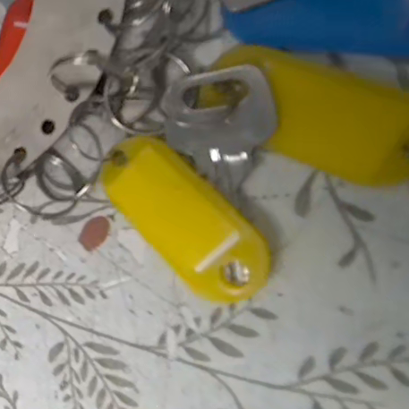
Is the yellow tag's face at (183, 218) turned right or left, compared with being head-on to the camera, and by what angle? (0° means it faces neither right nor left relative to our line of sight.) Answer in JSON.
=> {"direction": "left", "degrees": 13}
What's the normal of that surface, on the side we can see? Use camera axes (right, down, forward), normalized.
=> (-0.20, 0.08, -0.98)
